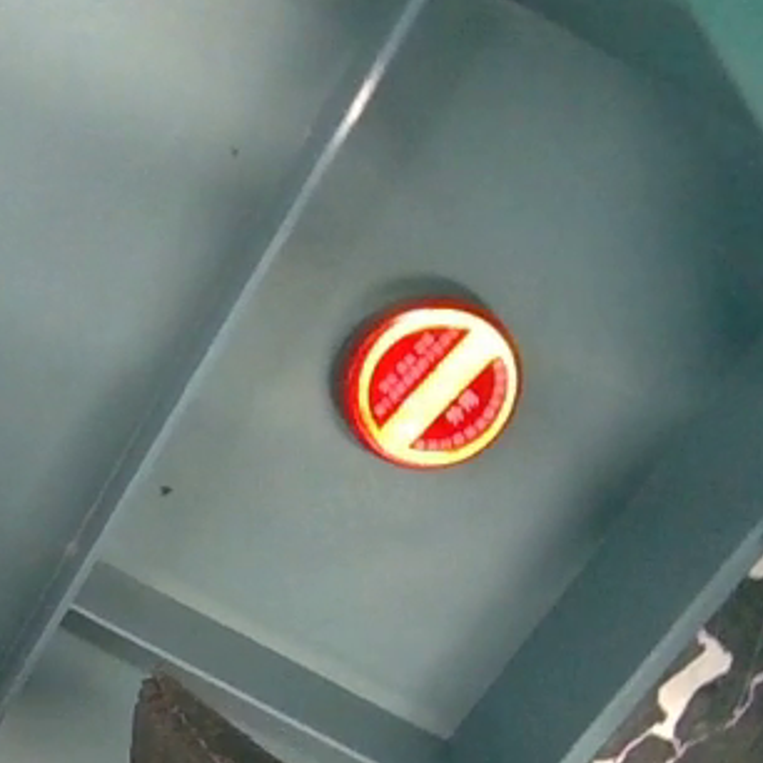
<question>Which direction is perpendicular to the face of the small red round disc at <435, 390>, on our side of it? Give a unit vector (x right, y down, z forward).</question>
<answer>x=0.17, y=0.17, z=-0.97</answer>
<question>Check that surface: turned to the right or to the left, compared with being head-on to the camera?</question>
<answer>right</answer>
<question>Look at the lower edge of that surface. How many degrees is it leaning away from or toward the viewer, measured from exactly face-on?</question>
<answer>10 deg away</answer>
